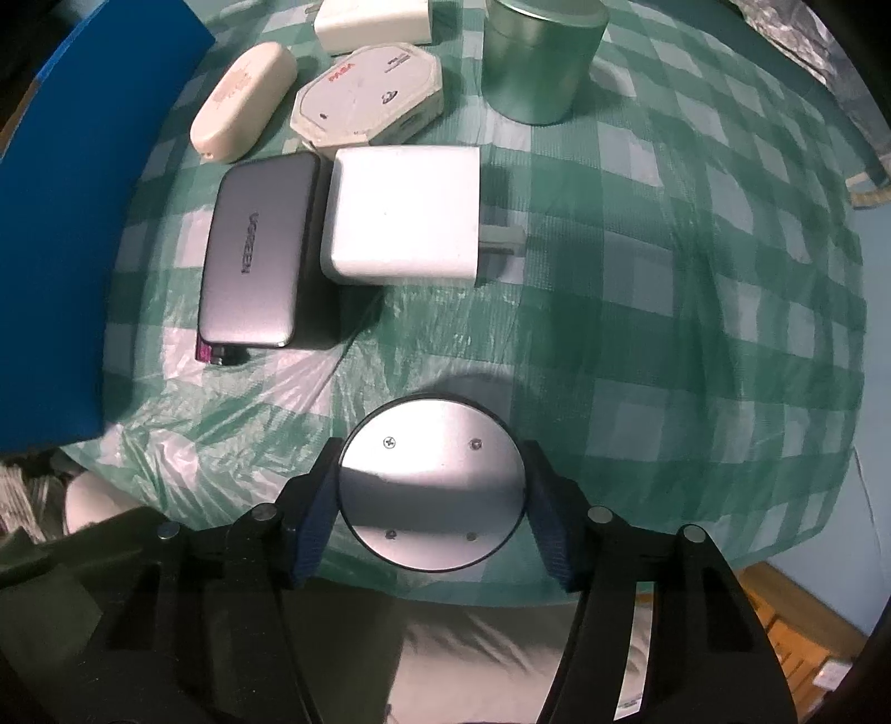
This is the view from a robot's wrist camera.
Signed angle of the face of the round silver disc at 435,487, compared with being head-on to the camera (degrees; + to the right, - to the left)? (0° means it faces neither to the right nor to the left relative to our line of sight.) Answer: -2
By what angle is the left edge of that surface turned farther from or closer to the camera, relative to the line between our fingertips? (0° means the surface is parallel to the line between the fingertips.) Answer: farther by 3°
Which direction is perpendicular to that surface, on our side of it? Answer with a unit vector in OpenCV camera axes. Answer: [-0.01, -0.10, -1.00]
